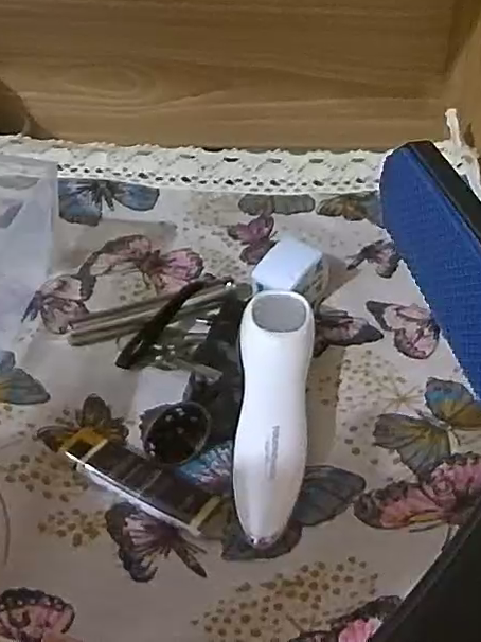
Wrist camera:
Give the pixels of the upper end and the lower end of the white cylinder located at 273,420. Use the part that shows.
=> 278,291 and 261,547
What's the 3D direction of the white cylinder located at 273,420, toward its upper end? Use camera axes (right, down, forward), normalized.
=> x=0.05, y=-0.78, z=0.62
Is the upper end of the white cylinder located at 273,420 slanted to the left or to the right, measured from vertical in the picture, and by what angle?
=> Right by 4°
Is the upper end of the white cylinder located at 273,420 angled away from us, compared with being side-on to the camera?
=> Yes
